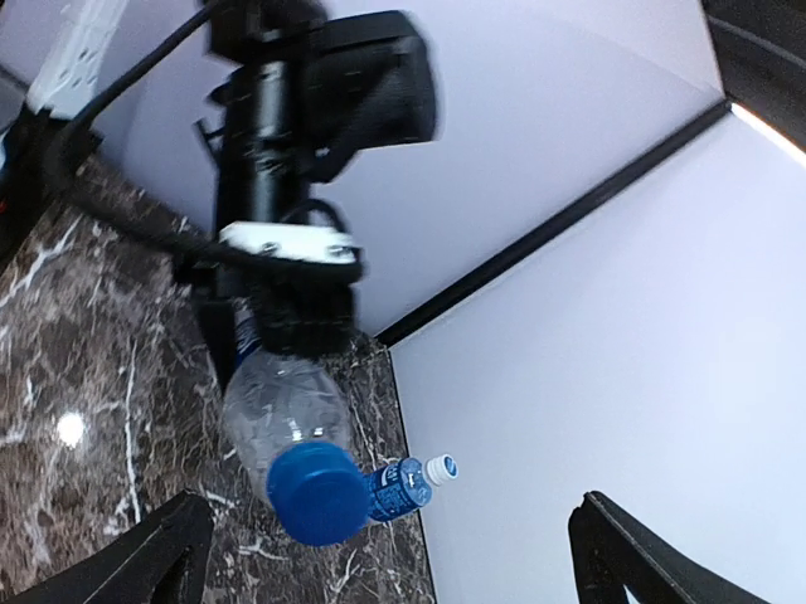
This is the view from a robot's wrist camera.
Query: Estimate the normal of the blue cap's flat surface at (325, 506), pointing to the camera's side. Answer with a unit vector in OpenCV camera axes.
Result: x=0.48, y=0.18, z=-0.86
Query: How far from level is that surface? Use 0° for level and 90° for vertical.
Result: 54°.
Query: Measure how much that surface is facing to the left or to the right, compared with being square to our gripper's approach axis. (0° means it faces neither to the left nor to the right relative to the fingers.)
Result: Right by 28°.
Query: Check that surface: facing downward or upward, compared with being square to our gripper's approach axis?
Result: Up.
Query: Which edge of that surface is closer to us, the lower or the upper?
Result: Upper.
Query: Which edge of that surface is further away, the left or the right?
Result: Right.
